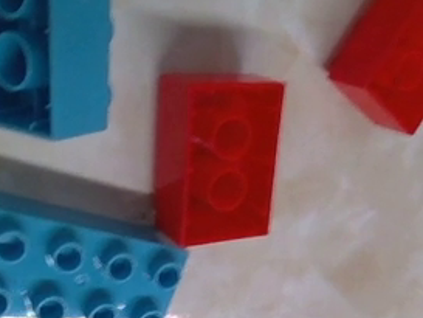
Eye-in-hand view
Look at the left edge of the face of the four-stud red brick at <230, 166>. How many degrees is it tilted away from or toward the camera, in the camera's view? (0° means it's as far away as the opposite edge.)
Toward by 27°.
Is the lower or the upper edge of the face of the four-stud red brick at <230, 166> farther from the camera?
Lower.
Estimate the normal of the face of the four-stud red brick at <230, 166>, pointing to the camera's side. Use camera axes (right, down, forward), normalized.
[0.42, 0.23, -0.88]
